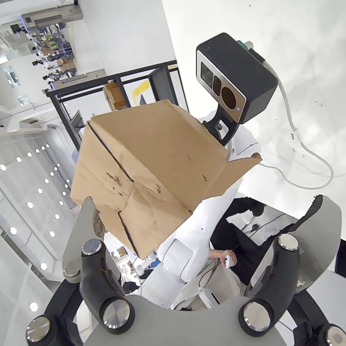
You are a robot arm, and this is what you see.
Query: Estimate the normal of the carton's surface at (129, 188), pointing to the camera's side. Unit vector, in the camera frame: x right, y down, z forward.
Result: (-0.45, 0.41, -0.79)
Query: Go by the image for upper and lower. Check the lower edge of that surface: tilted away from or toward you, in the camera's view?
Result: away
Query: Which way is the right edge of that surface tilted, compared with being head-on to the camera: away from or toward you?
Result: toward
